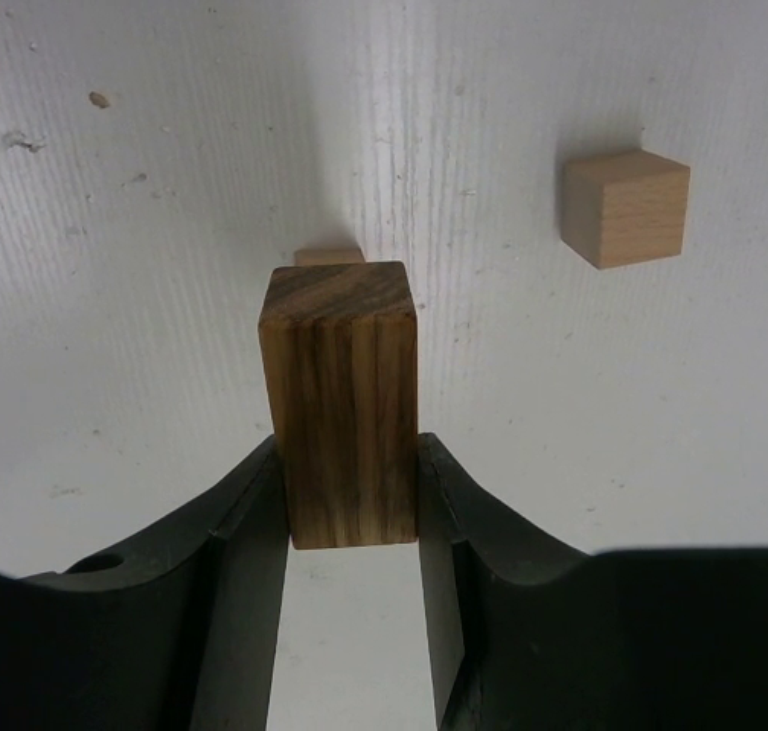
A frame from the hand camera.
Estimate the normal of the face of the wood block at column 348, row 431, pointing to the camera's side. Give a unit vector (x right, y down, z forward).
(0.09, 0.48, -0.87)
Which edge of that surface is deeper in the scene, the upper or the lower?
the lower edge
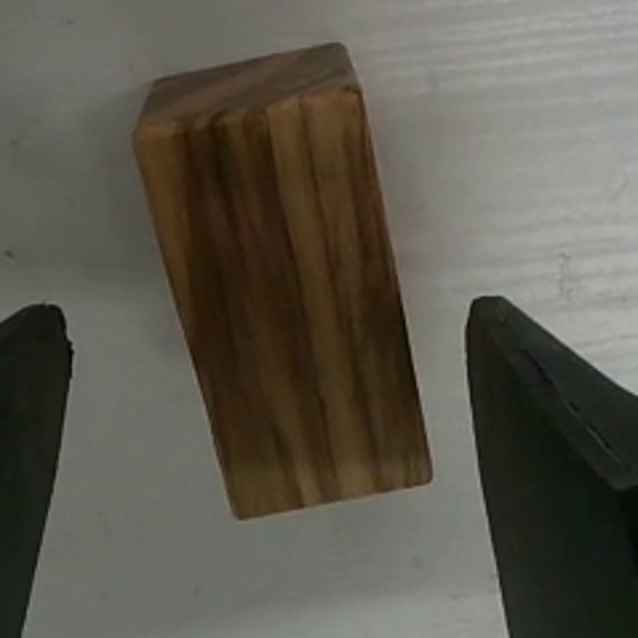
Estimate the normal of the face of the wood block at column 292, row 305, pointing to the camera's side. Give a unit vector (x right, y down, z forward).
(0.05, 0.44, -0.90)
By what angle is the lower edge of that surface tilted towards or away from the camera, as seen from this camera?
25° away from the camera
